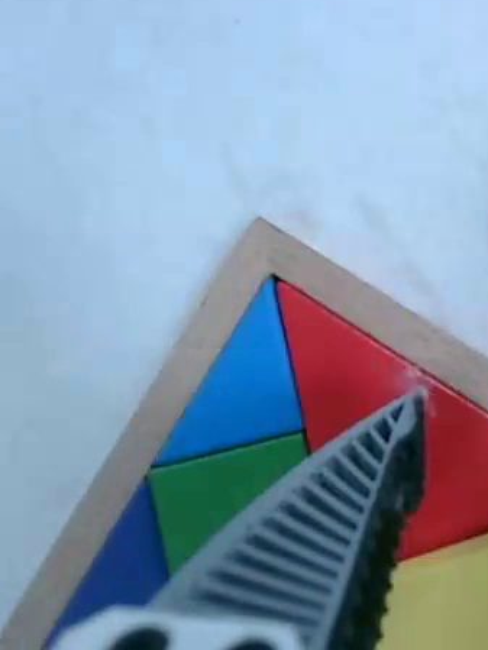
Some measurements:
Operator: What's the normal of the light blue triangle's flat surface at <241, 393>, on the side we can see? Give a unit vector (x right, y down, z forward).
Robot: (-0.35, -0.06, -0.94)
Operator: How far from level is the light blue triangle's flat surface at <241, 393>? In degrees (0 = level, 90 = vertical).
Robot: 1°.
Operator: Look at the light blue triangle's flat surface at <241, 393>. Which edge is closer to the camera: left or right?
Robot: The right edge.
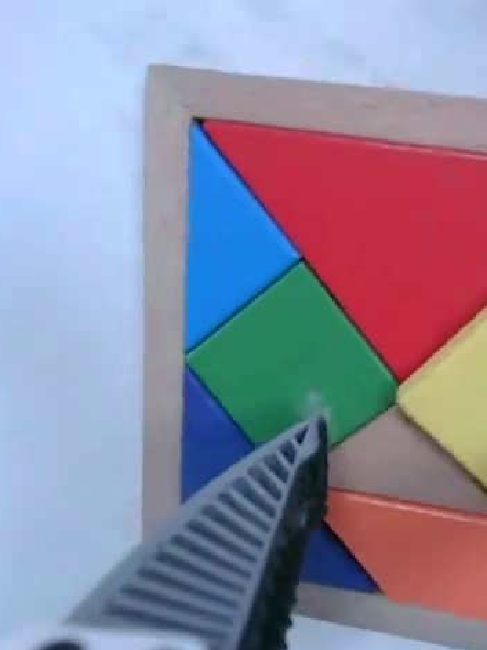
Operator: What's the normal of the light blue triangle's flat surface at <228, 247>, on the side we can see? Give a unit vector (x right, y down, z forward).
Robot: (-0.37, 0.19, -0.91)
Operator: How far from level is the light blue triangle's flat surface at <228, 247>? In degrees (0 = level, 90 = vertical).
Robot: 2°.
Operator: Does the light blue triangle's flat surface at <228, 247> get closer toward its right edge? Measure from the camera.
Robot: Yes.
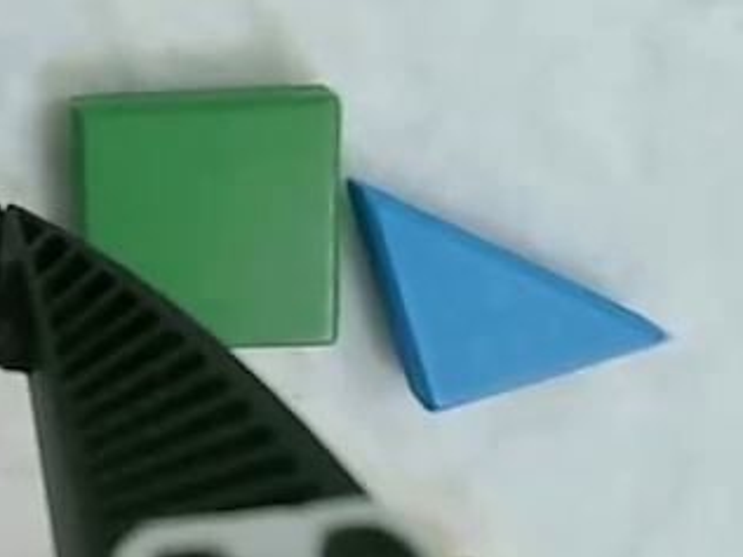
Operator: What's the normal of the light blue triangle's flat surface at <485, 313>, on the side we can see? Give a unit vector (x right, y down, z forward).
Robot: (0.32, 0.29, -0.90)
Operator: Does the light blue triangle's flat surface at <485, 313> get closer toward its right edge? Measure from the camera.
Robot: No.
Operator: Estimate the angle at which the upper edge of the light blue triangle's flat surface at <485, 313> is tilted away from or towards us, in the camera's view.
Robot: Towards us by 20°.
